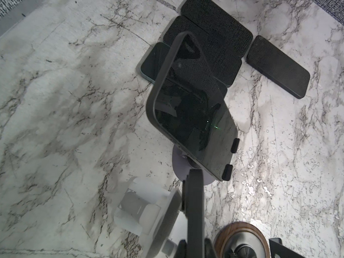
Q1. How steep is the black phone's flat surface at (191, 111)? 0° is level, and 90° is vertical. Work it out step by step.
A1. Normal (right, down, forward): (0.74, 0.09, -0.67)
Up: (0.13, -0.35, -0.93)
Result: 47 degrees.

